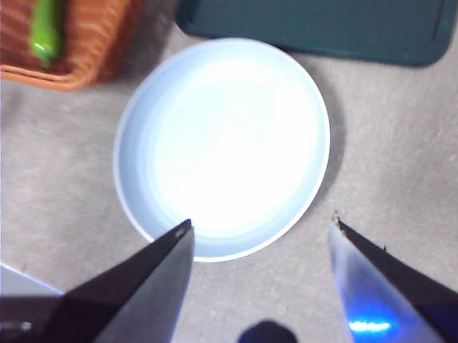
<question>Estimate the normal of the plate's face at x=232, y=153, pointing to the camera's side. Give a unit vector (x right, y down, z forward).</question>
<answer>[-0.36, -0.19, -0.91]</answer>
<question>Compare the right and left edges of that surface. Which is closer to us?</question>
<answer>The right edge</answer>
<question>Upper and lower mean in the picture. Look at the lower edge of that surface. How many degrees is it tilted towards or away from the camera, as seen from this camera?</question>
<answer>15 degrees towards the camera</answer>
